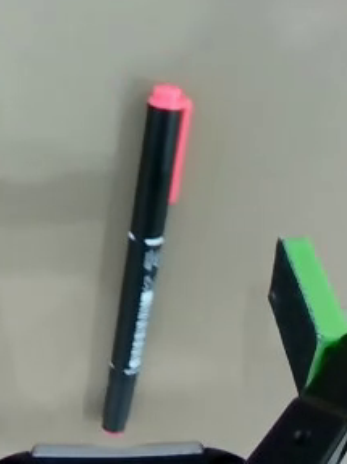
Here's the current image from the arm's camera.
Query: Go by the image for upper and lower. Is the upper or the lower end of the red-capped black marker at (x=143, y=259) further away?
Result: Lower
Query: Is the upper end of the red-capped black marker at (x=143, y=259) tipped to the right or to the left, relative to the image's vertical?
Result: Right
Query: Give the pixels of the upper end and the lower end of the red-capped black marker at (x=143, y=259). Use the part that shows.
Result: (x=171, y=85) and (x=112, y=433)
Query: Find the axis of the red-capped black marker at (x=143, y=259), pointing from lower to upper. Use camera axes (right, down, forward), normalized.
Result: x=0.16, y=-0.90, z=-0.39
